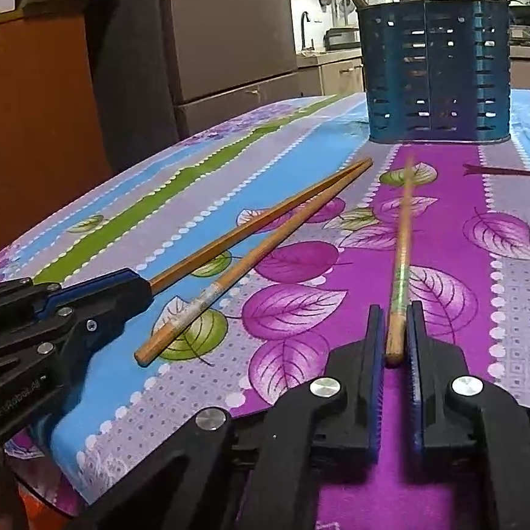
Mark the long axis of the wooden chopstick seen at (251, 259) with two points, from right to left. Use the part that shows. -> (371, 159) and (137, 362)
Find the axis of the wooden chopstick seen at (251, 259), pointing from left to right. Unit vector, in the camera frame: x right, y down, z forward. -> x=0.59, y=-0.53, z=0.61
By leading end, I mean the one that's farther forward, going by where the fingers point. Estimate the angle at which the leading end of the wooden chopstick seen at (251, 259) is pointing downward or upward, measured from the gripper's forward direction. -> Up by 13 degrees.
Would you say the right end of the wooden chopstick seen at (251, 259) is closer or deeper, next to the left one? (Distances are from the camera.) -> Deeper.
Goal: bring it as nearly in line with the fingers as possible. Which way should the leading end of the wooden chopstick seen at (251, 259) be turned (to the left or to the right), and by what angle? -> Turn it left by 21 degrees.
